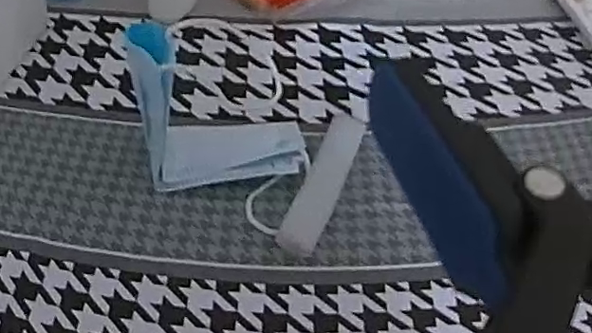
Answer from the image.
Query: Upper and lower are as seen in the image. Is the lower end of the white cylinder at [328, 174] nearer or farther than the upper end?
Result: Nearer.
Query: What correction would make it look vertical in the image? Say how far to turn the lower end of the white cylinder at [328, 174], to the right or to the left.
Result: Turn it 25 degrees right.
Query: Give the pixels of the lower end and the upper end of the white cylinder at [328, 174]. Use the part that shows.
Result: [289, 252] and [363, 94]
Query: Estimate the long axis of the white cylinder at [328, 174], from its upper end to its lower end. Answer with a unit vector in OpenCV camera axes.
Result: x=-0.33, y=0.65, z=-0.68
